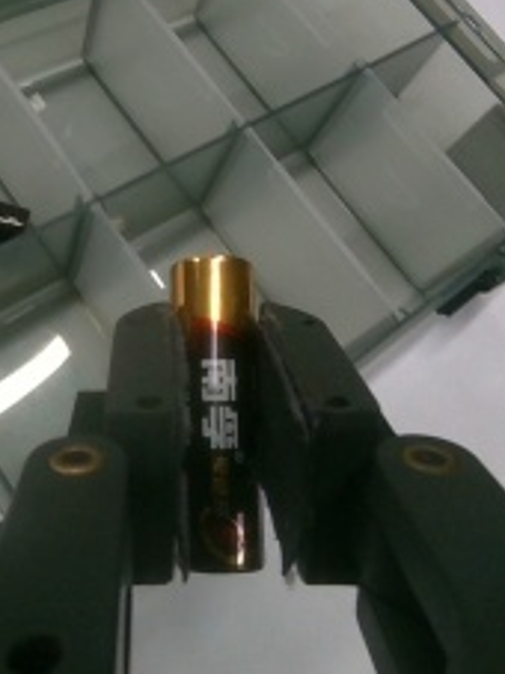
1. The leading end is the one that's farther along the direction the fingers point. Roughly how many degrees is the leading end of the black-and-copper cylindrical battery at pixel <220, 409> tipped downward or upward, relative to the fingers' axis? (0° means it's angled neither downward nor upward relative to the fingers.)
61 degrees upward.
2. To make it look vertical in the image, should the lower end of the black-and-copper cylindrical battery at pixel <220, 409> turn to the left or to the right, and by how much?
Turn it 2 degrees to the left.
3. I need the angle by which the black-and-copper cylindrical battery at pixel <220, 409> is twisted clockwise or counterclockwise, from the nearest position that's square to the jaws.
1 degree counterclockwise.
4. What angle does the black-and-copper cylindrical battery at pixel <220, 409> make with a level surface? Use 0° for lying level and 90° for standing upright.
9 degrees.
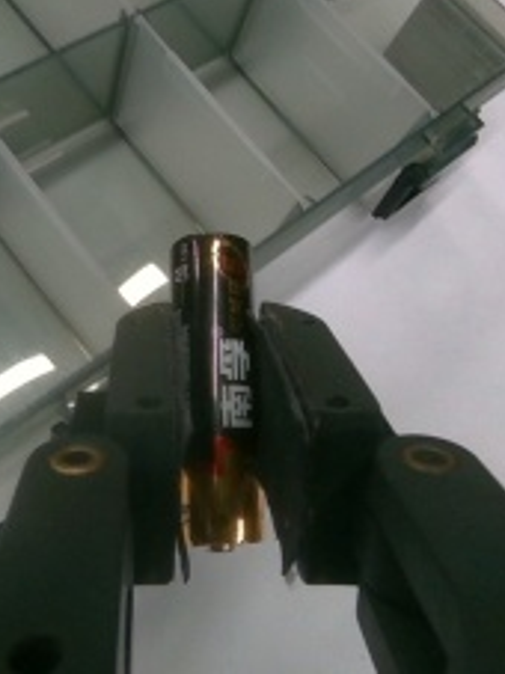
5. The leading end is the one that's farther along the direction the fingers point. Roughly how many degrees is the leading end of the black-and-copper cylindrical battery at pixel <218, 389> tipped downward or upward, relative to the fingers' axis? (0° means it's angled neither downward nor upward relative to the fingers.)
53 degrees upward.
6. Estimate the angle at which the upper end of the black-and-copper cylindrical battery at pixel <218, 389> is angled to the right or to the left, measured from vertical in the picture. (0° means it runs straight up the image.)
2 degrees to the left.
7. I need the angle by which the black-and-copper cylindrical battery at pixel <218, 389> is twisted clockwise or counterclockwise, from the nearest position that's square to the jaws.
0 degrees.
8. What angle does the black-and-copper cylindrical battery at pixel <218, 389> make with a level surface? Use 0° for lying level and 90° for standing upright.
1 degree.
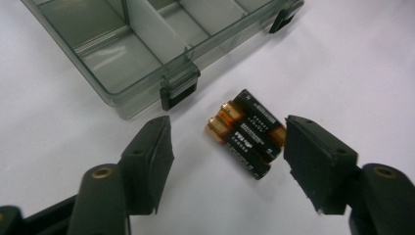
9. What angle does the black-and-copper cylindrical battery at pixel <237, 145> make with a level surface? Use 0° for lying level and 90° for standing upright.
3 degrees.
